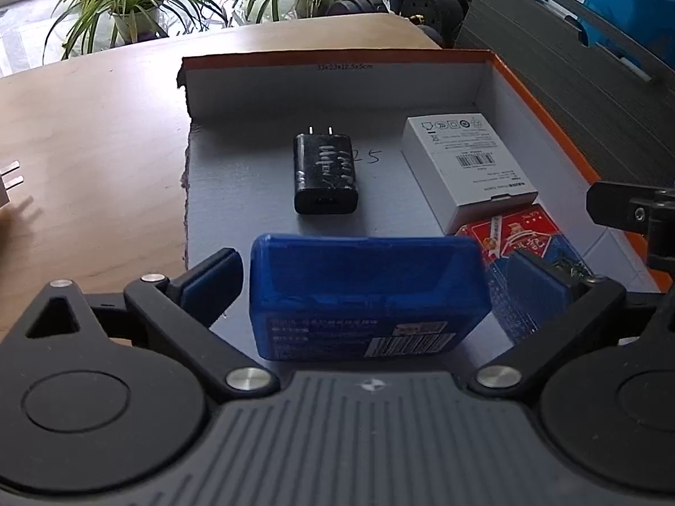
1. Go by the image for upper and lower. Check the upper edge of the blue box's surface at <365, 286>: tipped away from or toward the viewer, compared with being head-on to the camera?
away from the viewer
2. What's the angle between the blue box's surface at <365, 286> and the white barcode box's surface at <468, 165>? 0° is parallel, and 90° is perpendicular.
19 degrees
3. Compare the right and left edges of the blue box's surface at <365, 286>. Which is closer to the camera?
the left edge
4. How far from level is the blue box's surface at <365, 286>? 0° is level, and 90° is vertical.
20 degrees
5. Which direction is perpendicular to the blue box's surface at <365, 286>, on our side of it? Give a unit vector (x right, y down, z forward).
(0.15, -0.24, -0.96)
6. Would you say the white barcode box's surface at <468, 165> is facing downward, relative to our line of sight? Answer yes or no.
no
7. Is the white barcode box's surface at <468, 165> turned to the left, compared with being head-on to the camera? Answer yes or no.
no
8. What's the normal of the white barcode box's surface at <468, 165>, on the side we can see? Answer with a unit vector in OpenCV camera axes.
(0.10, -0.55, -0.83)
